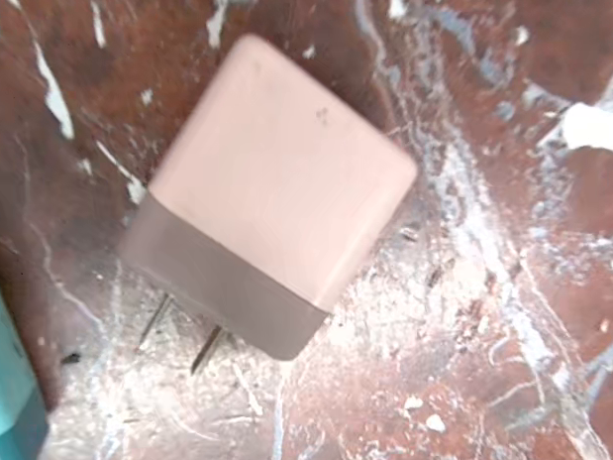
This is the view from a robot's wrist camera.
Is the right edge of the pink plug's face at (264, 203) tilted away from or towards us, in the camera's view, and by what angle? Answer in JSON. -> {"direction": "away", "degrees": 4}
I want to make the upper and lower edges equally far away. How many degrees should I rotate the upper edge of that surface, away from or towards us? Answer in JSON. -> {"turn": "away", "degrees": 13}
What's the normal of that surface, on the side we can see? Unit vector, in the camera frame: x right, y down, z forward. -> [0.13, 0.25, -0.96]
